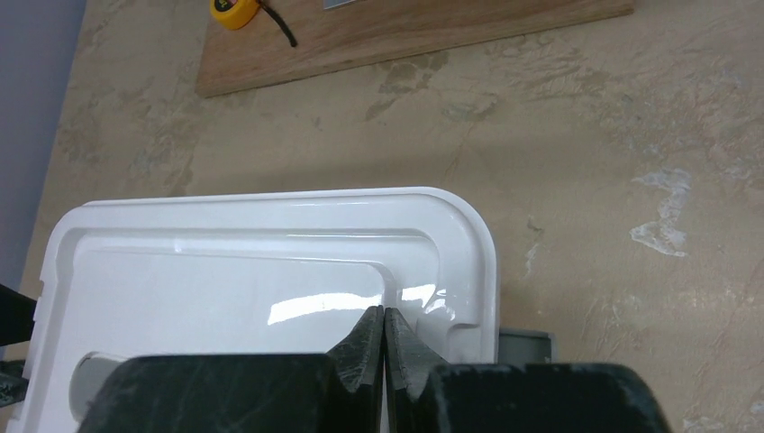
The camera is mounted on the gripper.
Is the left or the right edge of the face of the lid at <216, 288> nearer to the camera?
right
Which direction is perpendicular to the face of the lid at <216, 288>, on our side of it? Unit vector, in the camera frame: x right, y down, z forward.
x=-0.41, y=-0.20, z=-0.89
